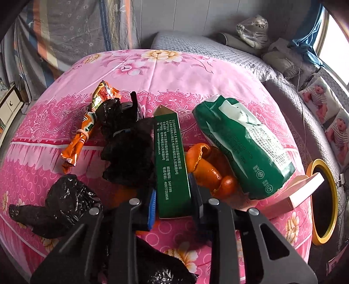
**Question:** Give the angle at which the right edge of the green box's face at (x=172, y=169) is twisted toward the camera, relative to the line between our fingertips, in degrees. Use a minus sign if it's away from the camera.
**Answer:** 7

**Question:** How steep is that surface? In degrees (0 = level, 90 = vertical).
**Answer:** 13°

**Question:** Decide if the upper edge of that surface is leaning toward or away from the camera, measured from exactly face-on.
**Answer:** Away

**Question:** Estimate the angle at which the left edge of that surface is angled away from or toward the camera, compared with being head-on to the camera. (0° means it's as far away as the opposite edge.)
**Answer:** 8° away

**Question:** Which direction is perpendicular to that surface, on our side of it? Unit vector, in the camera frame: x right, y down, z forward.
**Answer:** [-0.11, -0.46, -0.88]

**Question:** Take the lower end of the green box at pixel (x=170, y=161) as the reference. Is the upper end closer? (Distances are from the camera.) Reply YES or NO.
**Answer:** NO

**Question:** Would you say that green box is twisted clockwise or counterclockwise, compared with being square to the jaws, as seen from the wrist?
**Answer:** Counterclockwise

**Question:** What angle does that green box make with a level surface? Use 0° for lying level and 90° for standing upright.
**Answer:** 4°

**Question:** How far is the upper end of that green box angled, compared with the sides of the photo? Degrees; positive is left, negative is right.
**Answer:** 6

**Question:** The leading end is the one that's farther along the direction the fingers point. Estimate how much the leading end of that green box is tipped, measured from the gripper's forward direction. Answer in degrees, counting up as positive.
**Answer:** 46

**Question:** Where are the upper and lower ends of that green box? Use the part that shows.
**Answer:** (x=165, y=104) and (x=176, y=217)

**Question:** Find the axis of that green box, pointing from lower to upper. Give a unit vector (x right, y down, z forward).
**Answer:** [-0.11, -0.87, 0.48]

